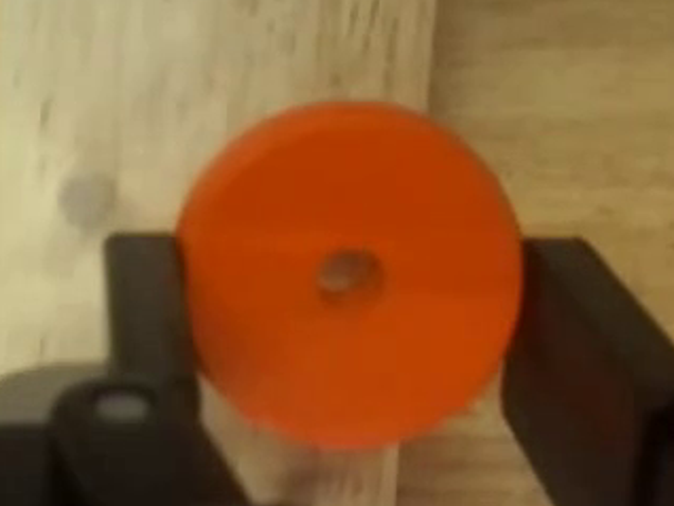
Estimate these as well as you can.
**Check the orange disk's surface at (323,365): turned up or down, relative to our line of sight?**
down

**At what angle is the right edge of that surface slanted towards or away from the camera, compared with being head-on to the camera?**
7° away

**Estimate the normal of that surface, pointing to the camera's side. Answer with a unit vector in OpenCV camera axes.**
x=0.14, y=0.22, z=-0.97

